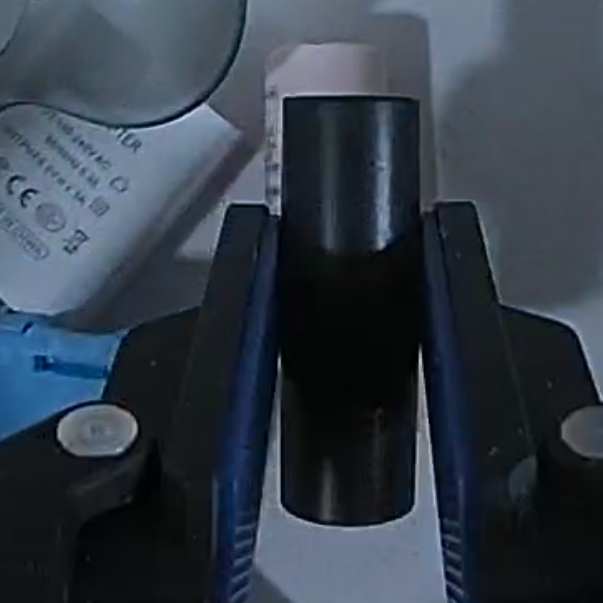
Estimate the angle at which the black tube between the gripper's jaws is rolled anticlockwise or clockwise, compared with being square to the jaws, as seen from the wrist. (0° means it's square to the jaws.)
anticlockwise by 2°

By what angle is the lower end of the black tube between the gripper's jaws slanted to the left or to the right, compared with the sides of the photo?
to the right by 2°

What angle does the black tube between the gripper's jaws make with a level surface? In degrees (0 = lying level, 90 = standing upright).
7°

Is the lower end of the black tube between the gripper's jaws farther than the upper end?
yes

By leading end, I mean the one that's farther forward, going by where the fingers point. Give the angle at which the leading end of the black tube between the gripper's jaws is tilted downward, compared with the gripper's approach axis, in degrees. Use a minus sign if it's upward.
-68

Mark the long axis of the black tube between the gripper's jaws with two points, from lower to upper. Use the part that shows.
(357, 525) and (344, 97)

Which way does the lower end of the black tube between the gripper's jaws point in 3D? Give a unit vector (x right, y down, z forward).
x=0.03, y=0.98, z=0.19

